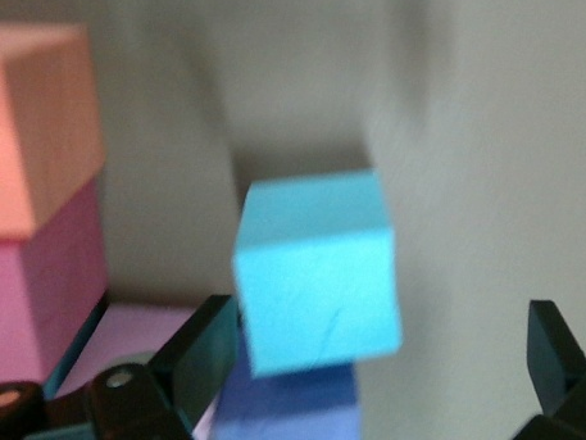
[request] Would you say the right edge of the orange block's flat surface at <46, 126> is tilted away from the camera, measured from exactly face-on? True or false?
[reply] True.
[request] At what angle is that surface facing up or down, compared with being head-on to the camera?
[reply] 2 deg up.
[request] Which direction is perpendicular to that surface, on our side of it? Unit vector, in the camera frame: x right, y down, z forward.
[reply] x=1.00, y=-0.02, z=-0.06
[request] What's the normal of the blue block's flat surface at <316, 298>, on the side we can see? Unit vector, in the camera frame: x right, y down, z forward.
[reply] x=-0.01, y=0.43, z=-0.90
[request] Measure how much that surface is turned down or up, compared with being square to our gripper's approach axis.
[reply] 12 deg down.
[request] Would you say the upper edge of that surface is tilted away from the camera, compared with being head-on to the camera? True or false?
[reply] False.
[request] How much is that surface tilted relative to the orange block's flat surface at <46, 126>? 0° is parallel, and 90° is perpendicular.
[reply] 88 deg.
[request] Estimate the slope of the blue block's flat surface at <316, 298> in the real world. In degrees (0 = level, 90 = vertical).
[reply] 3 deg.
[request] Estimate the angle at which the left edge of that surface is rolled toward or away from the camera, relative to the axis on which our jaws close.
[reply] 12 deg toward.
